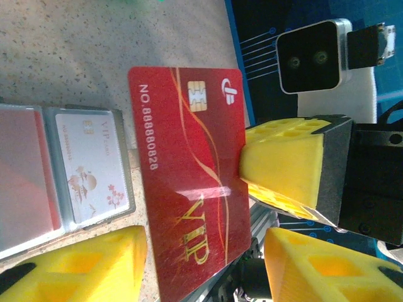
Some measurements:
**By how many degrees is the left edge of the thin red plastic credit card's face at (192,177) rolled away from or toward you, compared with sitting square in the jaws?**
Toward by 42 degrees.

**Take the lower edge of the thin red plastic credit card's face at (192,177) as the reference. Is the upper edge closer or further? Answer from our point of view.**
Closer.

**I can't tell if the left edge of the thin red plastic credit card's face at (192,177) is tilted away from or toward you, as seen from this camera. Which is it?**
Toward.

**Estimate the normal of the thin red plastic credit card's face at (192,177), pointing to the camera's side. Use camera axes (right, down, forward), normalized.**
[0.66, 0.08, -0.75]

